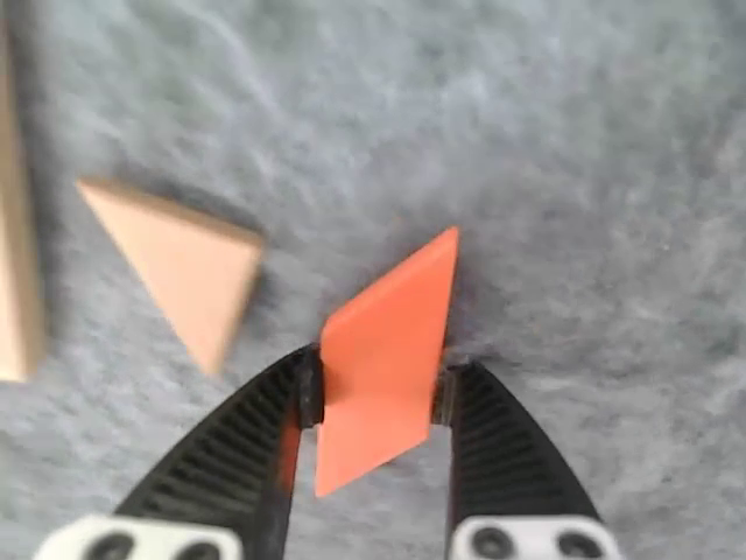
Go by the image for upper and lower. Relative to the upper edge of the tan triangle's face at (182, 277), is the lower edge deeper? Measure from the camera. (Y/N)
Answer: Y
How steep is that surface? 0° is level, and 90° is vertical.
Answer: 1 degree.
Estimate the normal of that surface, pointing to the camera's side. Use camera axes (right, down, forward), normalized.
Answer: (-0.01, 0.46, -0.89)
